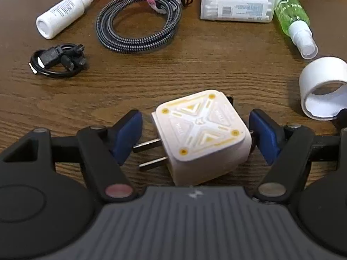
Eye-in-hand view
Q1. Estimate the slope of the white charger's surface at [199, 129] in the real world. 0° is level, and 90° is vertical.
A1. 3 degrees

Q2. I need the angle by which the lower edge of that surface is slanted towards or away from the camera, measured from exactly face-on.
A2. Towards by 37 degrees

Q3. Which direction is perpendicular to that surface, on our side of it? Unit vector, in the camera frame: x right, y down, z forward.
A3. (-0.08, -0.59, -0.80)

